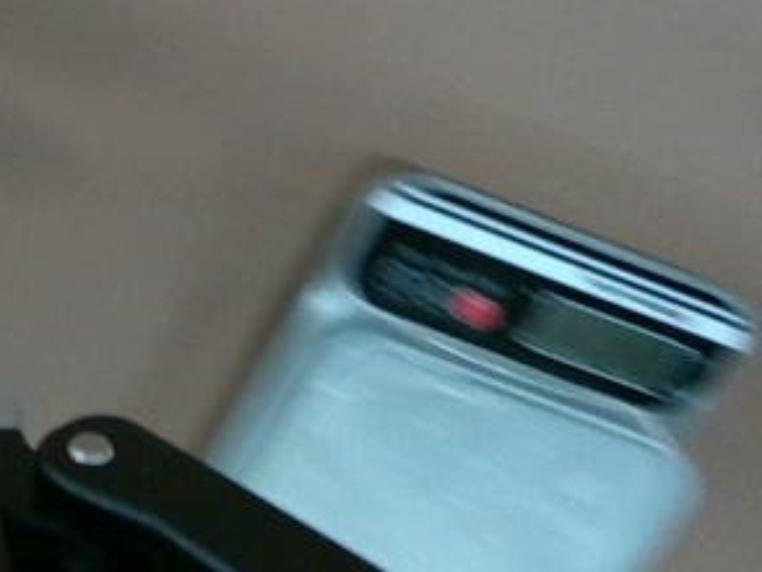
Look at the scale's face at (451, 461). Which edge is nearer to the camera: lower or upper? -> the upper edge
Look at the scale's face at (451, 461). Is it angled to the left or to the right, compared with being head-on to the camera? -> to the right
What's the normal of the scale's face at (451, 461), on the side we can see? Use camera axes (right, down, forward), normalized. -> x=0.34, y=0.53, z=-0.78
